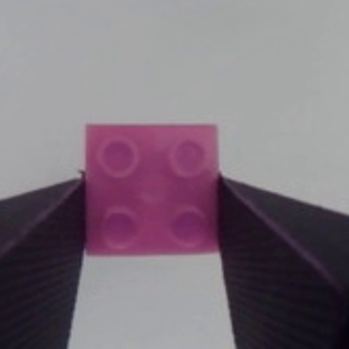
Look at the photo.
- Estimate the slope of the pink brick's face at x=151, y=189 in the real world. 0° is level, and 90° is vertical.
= 11 degrees
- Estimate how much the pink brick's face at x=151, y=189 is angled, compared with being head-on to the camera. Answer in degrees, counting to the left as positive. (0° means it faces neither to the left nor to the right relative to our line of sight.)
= -1
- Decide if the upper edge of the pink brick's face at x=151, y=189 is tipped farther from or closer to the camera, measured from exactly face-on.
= Closer
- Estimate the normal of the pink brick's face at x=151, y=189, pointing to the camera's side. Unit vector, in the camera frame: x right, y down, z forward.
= x=0.06, y=0.11, z=-0.99
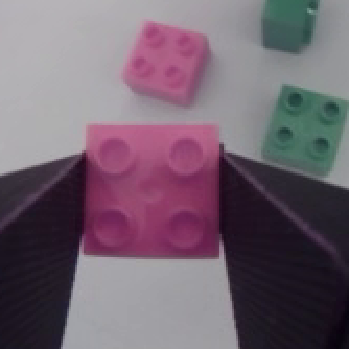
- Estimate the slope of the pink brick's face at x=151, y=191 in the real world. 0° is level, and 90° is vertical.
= 14 degrees
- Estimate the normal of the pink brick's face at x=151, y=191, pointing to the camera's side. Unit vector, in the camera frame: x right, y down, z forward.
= x=0.01, y=-0.02, z=-1.00
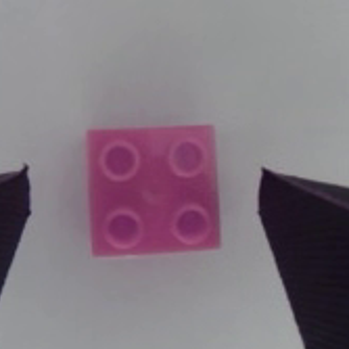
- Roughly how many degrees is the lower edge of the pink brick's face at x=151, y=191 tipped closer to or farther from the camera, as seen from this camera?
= 3 degrees farther
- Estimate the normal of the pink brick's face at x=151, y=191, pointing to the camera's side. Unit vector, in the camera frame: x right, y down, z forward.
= x=0.10, y=0.01, z=-0.99
